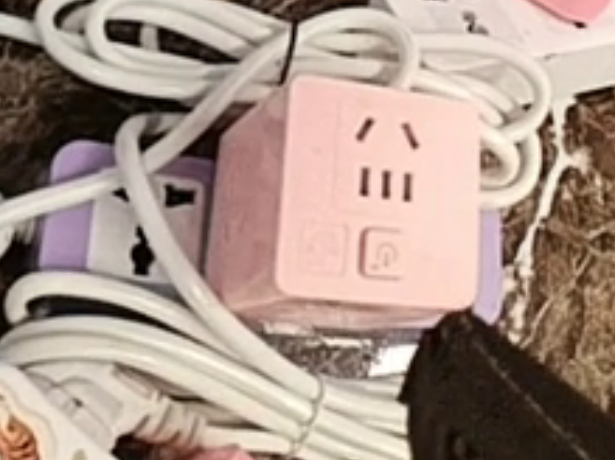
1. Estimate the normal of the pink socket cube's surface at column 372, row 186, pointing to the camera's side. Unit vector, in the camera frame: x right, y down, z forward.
x=0.39, y=-0.19, z=-0.90
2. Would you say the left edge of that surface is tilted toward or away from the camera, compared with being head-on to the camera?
toward
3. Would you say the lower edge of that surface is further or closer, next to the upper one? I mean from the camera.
closer
